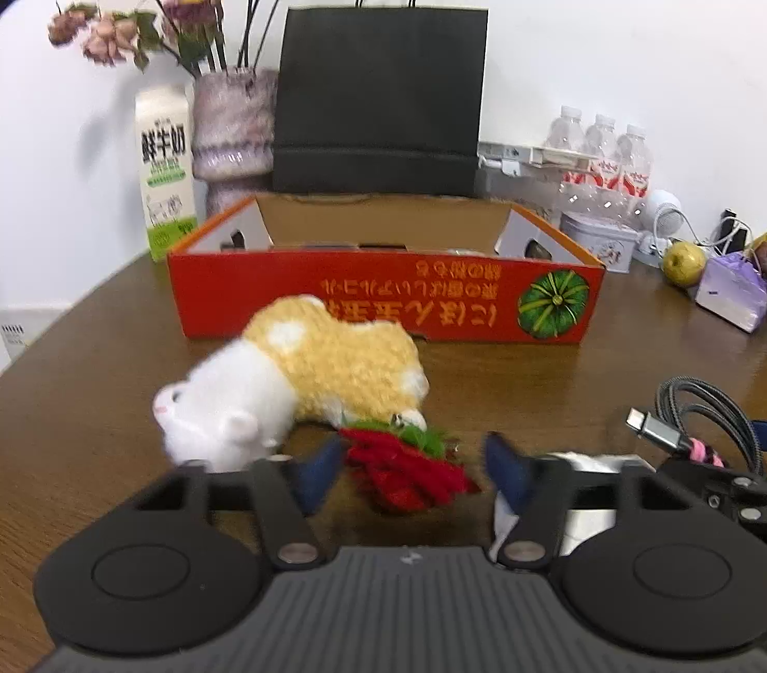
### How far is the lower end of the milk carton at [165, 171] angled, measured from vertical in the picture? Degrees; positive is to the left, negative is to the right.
-5

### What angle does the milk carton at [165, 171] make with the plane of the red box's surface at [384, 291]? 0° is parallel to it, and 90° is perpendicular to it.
4 deg

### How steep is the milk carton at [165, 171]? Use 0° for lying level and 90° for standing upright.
89 deg

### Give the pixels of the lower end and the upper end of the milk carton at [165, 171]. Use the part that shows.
[175, 255] and [162, 86]

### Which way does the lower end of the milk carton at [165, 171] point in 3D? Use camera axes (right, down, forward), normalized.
(0.00, 0.87, 0.50)

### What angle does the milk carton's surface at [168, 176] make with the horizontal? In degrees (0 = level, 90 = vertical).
89 deg

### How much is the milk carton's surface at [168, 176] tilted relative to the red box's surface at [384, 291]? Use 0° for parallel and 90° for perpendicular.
34 deg

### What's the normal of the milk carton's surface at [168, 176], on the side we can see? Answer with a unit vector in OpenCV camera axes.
(0.56, 0.42, -0.71)

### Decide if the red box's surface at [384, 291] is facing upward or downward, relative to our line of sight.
Down

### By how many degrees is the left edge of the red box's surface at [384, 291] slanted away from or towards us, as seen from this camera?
Towards by 1 deg

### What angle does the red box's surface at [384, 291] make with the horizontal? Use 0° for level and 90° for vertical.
87 deg

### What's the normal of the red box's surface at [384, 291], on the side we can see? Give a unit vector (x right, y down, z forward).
(0.02, 0.55, -0.83)

